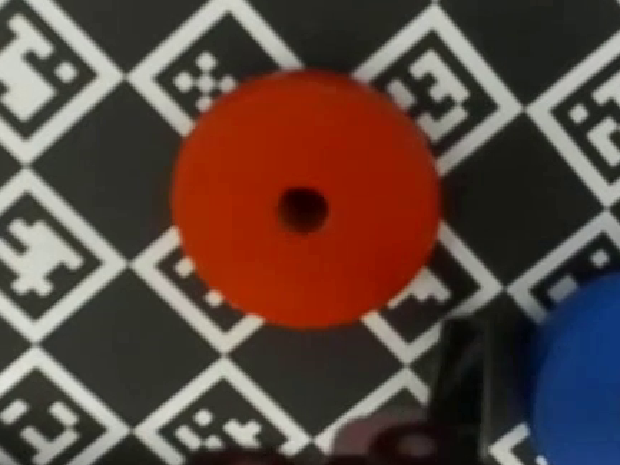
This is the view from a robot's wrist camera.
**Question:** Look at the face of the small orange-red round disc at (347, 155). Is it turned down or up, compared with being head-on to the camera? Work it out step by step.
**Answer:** Normal (right, down, forward): [-0.08, 0.32, -0.94]
Result: down

